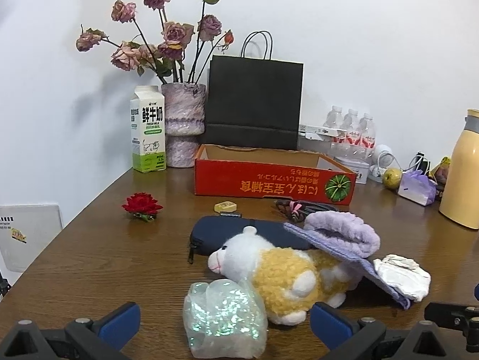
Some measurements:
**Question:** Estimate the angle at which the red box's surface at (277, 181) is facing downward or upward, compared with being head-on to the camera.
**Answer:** downward by 18°

